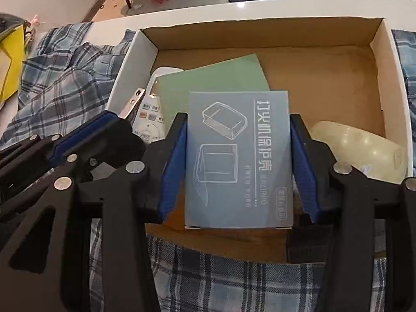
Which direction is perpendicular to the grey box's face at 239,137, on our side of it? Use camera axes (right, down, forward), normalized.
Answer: [-0.12, 0.02, -0.99]
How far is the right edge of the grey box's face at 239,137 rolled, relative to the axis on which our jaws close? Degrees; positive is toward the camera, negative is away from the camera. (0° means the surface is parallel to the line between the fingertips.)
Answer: 1
